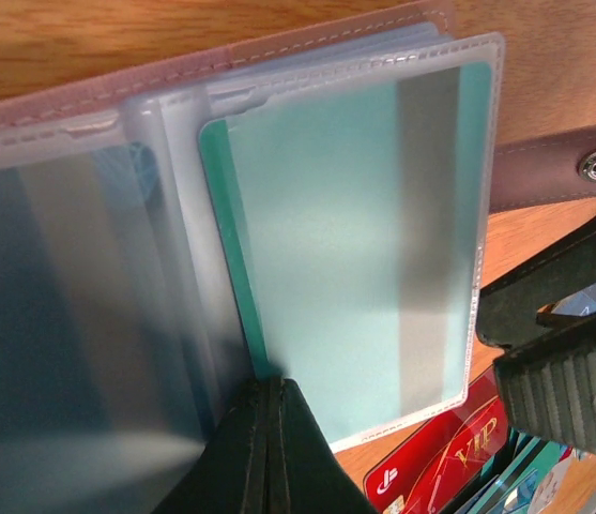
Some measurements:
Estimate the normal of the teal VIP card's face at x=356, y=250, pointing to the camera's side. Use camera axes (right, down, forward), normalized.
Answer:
(0.34, 0.44, -0.83)
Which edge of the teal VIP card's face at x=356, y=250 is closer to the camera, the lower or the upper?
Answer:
Upper
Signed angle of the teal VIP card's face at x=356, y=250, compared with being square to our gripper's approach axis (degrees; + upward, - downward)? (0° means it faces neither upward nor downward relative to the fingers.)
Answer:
-1
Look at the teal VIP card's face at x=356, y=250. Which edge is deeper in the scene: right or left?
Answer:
Right
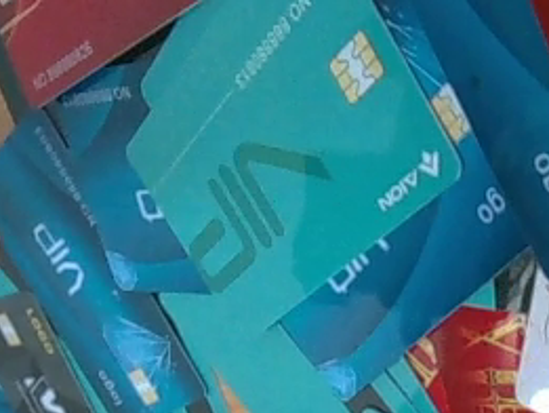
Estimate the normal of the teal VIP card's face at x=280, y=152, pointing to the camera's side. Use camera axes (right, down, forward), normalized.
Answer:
(-0.71, 0.26, -0.65)
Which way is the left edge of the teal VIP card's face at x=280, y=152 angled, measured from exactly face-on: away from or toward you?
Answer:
Away
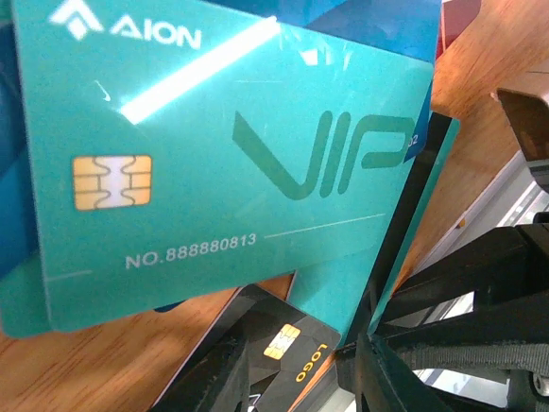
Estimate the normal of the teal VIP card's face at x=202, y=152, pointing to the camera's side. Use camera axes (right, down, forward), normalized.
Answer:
(0.61, 0.40, -0.68)
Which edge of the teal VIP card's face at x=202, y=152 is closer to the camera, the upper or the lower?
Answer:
Upper
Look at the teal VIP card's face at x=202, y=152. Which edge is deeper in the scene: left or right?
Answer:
Right
